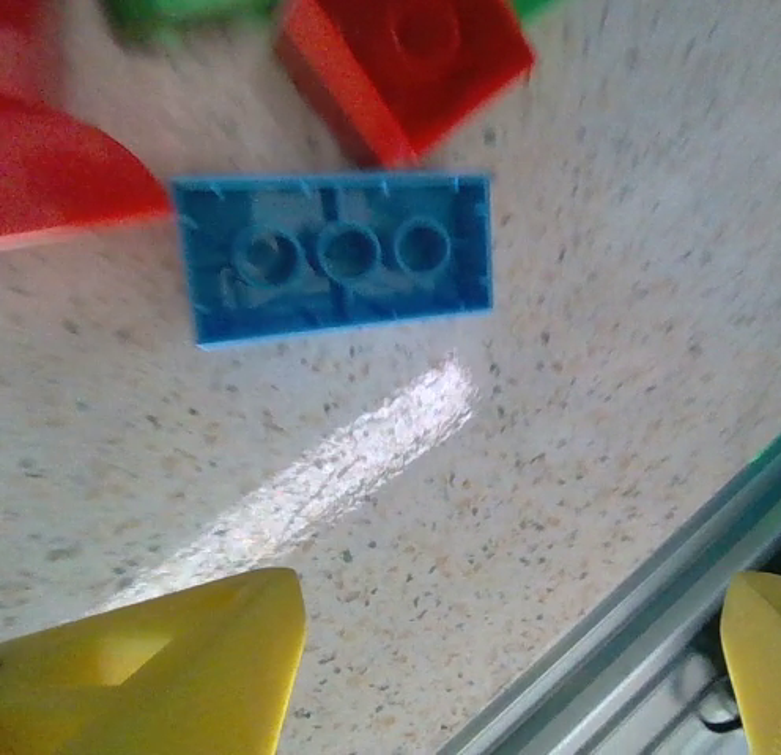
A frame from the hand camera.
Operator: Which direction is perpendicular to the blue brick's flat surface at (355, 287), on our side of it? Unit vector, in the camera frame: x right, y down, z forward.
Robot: (0.28, 0.21, -0.94)
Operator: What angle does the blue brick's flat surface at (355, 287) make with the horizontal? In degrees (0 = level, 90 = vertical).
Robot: 2 degrees
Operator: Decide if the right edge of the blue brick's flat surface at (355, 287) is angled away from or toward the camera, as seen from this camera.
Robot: away from the camera
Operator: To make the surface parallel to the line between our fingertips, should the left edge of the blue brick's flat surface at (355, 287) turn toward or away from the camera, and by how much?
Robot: turn it 28 degrees away from the camera
